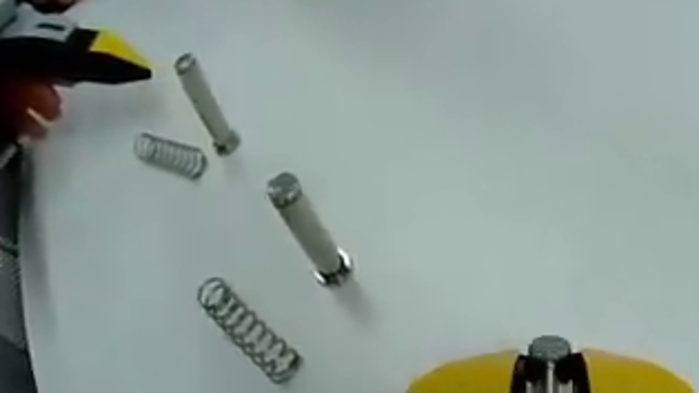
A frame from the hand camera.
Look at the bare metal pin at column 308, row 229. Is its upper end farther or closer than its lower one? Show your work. Ends: upper column 275, row 176; lower column 343, row 281
Axis, lower to upper (right, down, forward): [-0.28, -0.59, -0.76]
Result: closer
